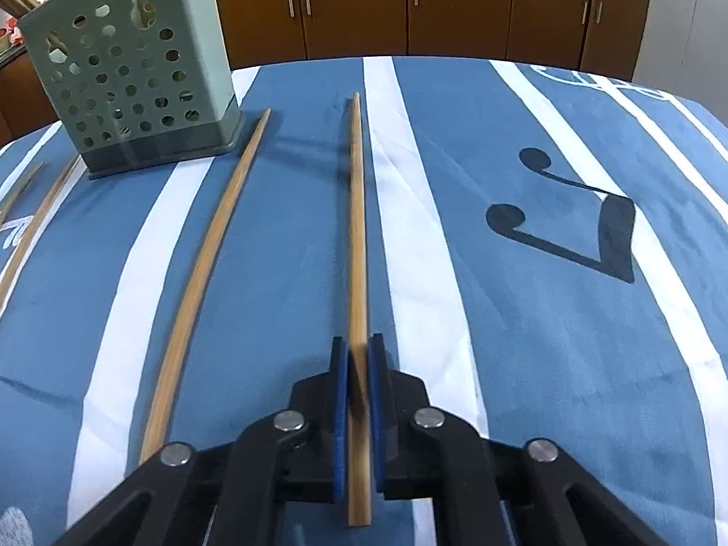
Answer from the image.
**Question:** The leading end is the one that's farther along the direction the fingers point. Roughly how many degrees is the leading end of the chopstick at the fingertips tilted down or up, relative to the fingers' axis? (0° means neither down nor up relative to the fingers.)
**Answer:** up by 34°

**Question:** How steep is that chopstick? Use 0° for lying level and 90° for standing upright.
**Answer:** 1°

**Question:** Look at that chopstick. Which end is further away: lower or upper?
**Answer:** upper

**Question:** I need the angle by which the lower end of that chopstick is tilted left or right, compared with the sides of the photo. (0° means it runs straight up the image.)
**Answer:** right by 1°

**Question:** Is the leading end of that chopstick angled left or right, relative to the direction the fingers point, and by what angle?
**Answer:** 0°

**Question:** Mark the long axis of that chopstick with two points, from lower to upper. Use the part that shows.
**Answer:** (360, 526) and (356, 93)

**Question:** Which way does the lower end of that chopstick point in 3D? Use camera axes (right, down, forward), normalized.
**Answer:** (0.02, 0.78, -0.62)

